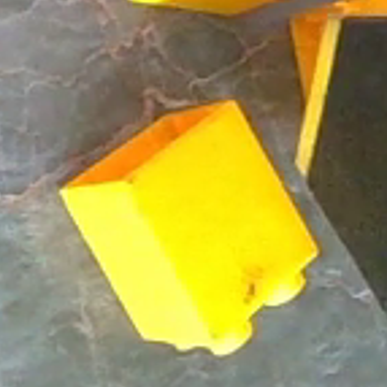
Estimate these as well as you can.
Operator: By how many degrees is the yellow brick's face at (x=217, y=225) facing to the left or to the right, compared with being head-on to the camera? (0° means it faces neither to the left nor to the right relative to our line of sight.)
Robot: Right by 29°.
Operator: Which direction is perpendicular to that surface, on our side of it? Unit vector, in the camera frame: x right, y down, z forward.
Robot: (0.47, -0.04, -0.88)
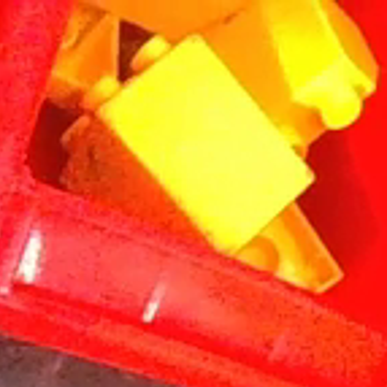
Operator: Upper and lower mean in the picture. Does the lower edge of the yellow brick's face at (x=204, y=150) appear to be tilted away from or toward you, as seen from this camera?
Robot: Toward.
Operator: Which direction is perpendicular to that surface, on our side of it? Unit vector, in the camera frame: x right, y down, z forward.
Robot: (0.36, -0.40, -0.84)
